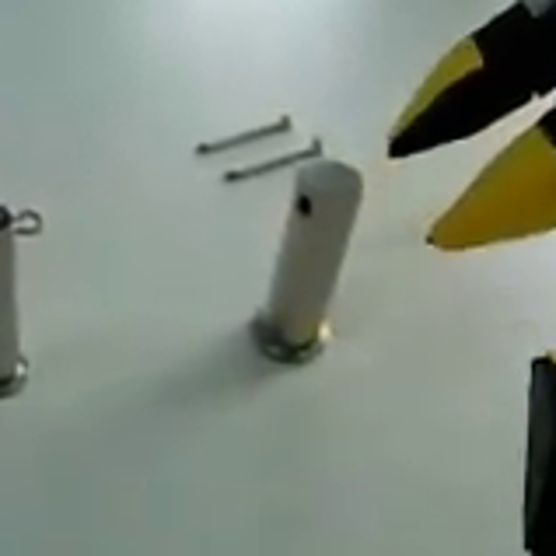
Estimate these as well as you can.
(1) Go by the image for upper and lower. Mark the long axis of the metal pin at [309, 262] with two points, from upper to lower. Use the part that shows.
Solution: [334, 160] and [281, 362]
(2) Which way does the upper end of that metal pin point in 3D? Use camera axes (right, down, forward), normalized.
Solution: [0.17, -0.73, -0.66]
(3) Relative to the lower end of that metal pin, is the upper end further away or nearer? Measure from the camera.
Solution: nearer
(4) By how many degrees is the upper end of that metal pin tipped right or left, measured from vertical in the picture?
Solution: 15° right
